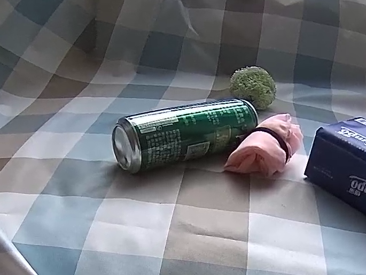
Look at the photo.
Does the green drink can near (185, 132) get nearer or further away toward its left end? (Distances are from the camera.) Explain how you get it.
Ends: left (114, 153); right (257, 115)
Axis, right to left (right, down, forward): [-0.84, 0.24, -0.49]
Result: Nearer.
